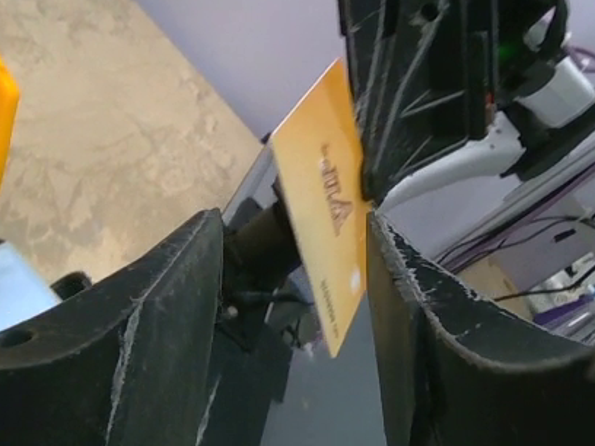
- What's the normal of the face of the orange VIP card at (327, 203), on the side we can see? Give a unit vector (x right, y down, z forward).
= (0.88, 0.06, -0.47)
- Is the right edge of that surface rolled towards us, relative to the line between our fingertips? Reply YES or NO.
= NO
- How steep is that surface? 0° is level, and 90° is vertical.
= 37 deg
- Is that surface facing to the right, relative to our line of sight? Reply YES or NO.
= YES
